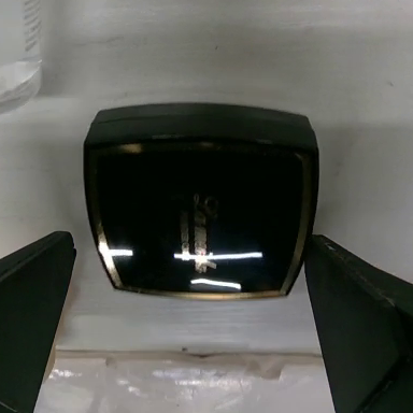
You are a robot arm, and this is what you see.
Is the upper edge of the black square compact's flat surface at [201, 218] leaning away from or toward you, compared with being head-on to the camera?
toward
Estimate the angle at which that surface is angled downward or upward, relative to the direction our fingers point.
up by 13°
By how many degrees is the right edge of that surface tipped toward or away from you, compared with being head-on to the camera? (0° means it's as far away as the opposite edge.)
toward by 4°
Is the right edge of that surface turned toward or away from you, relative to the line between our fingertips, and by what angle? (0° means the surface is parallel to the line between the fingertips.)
toward by 3°
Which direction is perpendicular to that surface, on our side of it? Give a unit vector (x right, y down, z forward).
(-0.05, 0.64, -0.77)
